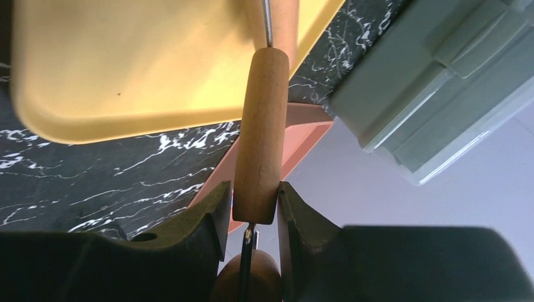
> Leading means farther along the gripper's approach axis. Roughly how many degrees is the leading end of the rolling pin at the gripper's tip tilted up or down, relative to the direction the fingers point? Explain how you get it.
Ends: upper [277, 10]; lower [252, 223]
Axis, lower to upper (right, down, forward): [0.11, -0.96, 0.28]
Fingers: [-0.01, -0.76, 0.65]
Result: Up by 25 degrees
